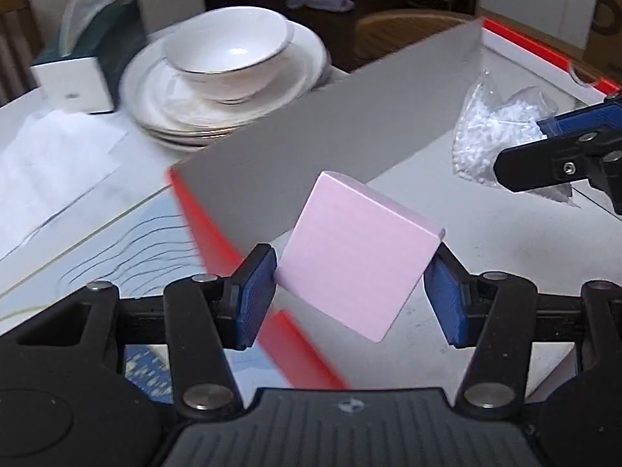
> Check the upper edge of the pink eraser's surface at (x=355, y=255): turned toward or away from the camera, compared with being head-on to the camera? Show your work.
Normal (right, down, forward): (-0.37, 0.16, -0.92)
Result: Toward
